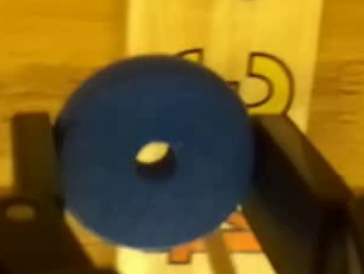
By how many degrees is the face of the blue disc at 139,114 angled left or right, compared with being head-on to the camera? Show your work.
Normal (right, down, forward): (0.17, 0.20, -0.96)
Result: Right by 7 degrees.
